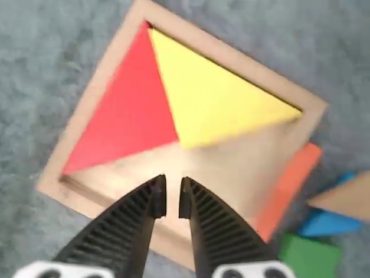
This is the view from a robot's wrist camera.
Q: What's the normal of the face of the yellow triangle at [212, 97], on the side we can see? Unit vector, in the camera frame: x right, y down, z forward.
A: (-0.03, 0.07, -1.00)
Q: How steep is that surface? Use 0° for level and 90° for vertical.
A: 3 deg
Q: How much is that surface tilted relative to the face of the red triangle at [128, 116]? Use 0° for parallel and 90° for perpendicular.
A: 3 deg
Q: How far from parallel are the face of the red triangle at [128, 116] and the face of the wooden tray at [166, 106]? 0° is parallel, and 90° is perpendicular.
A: 2 deg
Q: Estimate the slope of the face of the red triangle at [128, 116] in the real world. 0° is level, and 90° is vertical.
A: 1 deg
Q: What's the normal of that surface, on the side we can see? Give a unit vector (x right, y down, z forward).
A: (0.01, 0.10, -1.00)
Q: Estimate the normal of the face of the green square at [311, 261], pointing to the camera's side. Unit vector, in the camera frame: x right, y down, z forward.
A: (0.11, 0.06, -0.99)
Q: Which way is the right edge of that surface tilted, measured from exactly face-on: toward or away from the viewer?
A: Away
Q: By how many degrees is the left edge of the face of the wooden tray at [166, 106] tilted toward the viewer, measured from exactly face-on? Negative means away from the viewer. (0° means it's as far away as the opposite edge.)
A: -5
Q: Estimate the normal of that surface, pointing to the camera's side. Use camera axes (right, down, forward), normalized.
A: (-0.02, 0.07, -1.00)
